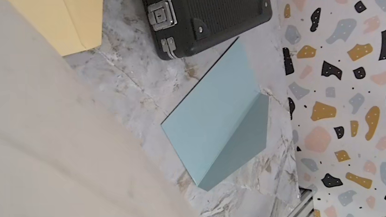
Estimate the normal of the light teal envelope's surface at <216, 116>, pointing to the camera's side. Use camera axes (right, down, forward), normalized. [0.70, 0.00, -0.71]
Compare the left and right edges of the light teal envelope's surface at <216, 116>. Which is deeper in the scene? right
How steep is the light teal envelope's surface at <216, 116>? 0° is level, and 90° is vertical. 0°
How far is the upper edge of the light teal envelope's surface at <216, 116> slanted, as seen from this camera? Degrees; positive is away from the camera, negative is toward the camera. -2
